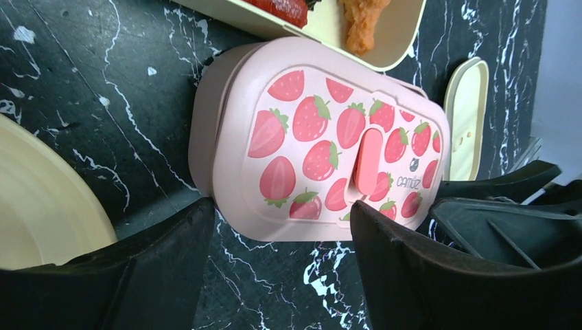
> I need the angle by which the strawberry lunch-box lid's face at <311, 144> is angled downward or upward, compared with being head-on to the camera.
13 degrees down
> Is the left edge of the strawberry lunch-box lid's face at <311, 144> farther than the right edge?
no
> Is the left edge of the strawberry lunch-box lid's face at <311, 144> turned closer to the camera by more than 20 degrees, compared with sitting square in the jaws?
yes
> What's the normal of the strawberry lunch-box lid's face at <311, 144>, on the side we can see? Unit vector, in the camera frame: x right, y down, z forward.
x=0.56, y=0.23, z=-0.79
